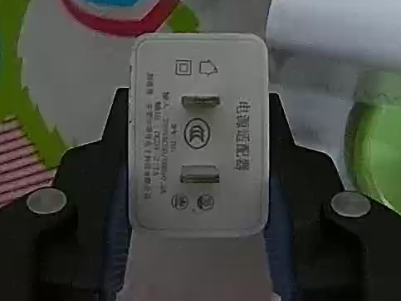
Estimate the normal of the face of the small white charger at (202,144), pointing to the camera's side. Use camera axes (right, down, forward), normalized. [-0.01, 0.12, -0.99]
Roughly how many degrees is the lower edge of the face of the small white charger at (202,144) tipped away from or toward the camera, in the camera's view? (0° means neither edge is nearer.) 6 deg away
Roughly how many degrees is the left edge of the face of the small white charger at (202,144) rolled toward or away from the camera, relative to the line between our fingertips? 3 deg away
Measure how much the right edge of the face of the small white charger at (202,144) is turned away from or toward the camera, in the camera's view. 1 deg toward
